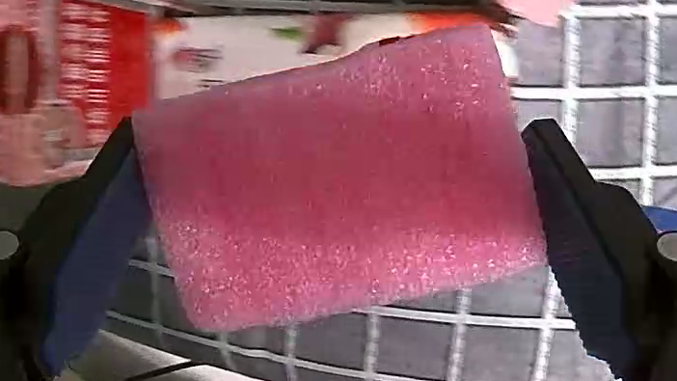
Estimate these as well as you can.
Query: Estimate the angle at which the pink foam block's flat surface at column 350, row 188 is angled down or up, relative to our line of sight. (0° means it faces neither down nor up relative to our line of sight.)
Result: Down by 11°
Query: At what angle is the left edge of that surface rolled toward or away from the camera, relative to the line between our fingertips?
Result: Away by 7°
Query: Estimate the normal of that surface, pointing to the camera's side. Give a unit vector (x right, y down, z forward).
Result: (-0.11, 0.19, -0.98)
